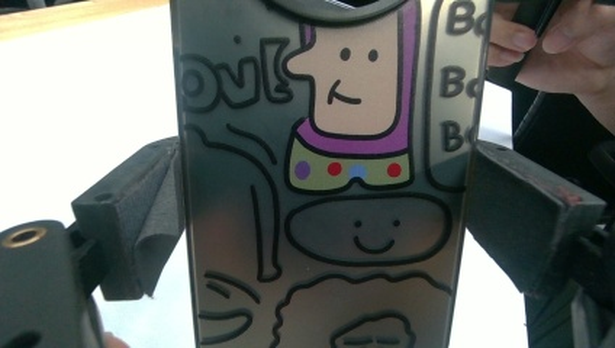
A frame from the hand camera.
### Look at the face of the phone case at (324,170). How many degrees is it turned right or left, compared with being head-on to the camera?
6° right

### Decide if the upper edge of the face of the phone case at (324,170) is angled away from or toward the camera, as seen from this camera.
Toward

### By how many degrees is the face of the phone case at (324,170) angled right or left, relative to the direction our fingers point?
3° right

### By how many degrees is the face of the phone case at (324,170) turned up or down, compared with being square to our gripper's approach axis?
6° up

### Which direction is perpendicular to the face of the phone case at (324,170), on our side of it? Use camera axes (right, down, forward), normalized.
[0.05, 0.20, -0.98]

